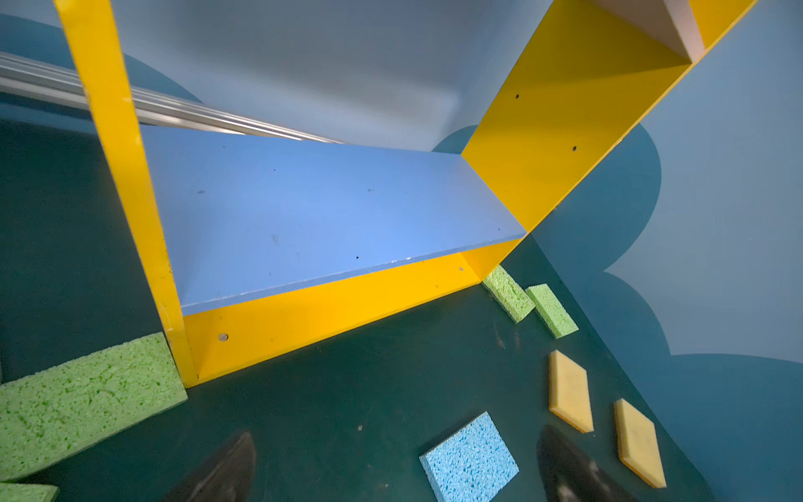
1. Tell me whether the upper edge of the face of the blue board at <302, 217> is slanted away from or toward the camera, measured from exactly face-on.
away
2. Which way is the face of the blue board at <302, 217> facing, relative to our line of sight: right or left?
right
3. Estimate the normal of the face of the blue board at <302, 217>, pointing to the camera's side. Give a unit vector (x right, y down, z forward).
(0.42, -0.63, -0.65)
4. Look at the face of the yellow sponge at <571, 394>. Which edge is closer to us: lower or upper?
lower
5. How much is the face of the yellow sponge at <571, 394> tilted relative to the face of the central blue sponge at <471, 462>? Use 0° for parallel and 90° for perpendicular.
1°
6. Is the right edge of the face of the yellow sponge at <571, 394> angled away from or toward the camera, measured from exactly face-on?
away
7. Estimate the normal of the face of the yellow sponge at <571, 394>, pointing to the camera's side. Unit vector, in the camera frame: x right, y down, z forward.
(0.40, -0.63, -0.67)
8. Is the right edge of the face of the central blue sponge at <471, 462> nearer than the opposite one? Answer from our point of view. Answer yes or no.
no
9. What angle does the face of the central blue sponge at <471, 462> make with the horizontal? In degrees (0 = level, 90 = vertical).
1°
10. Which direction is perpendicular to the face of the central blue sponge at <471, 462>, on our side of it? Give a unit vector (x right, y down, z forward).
(0.42, -0.62, -0.66)
